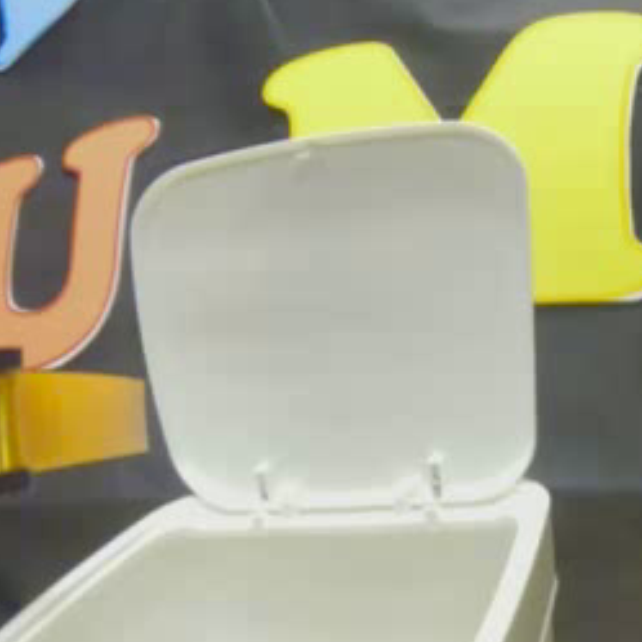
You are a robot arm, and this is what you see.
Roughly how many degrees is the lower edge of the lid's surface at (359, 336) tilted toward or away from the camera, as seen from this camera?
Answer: Away from the camera by 12°.
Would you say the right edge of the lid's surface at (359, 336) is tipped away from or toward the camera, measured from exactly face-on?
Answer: Toward the camera.
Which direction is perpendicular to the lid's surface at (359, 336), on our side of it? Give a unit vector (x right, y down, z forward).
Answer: x=-0.33, y=0.19, z=-0.93
